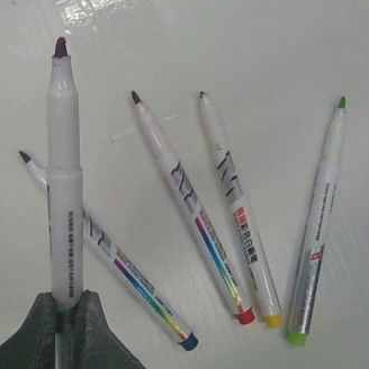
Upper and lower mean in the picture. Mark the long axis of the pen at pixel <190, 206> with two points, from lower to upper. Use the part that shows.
<247, 324> and <133, 91>

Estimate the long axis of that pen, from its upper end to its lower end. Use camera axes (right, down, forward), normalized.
(0.44, 0.89, 0.09)

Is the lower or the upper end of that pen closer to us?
upper

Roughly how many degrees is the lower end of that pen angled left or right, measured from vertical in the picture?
right by 26 degrees

